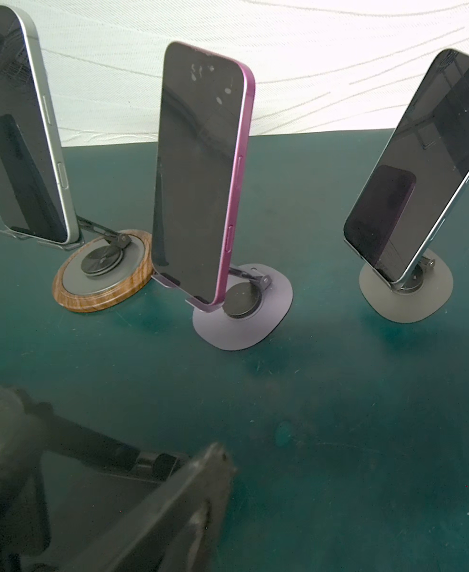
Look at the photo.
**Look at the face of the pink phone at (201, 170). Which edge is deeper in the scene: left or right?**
Left

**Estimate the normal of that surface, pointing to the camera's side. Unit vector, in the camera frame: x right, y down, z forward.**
[-0.74, 0.22, -0.64]

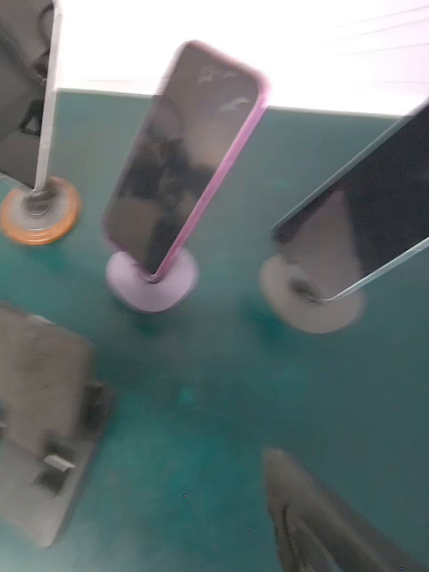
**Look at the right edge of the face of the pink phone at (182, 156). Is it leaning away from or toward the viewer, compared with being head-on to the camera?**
Toward

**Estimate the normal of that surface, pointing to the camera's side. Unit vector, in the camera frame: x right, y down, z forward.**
[-0.37, 0.21, -0.90]

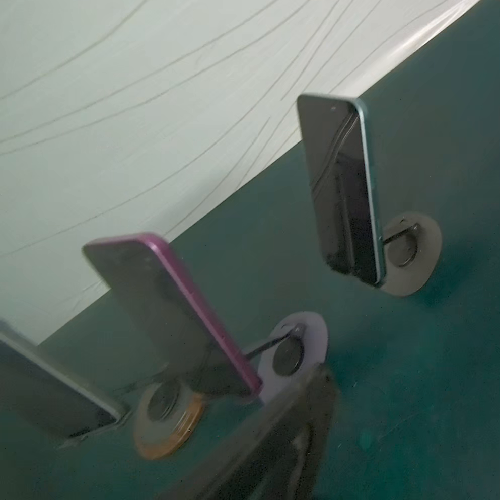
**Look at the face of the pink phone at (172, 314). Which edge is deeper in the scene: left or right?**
Left

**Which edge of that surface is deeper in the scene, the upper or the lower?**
Lower

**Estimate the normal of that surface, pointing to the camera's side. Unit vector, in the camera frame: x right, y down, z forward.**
[-0.62, 0.55, -0.56]

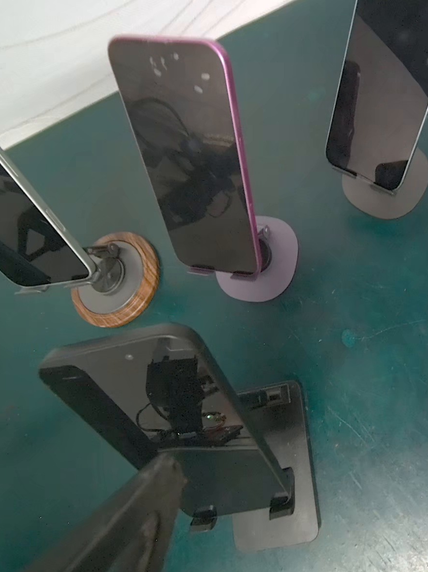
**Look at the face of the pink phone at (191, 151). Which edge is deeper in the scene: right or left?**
Left

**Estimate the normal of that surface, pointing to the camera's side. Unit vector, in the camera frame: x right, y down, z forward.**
[-0.43, 0.64, -0.64]

